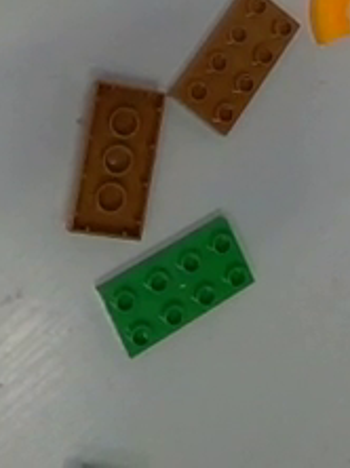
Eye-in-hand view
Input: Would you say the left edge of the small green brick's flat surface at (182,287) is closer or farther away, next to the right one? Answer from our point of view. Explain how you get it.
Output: Normal (right, down, forward): (0.28, 0.14, -0.95)
Result: Closer.
